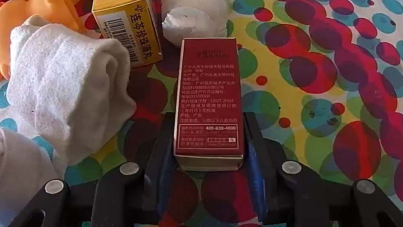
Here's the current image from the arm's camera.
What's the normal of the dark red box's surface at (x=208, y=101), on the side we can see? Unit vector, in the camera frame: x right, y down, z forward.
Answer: [-0.04, -0.41, -0.91]
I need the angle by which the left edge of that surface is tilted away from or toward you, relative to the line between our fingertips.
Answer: 1° away
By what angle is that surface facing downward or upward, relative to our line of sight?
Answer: 27° up
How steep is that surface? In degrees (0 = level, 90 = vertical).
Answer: 2°
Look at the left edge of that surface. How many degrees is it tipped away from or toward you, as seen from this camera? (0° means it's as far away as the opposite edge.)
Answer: 1° away
